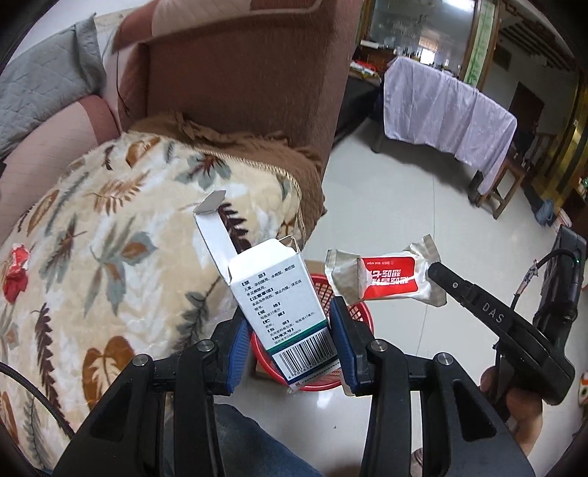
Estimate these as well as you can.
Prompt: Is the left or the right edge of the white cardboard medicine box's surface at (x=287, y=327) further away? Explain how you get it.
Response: Normal (right, down, forward): (0.23, 0.02, -0.97)
Result: right

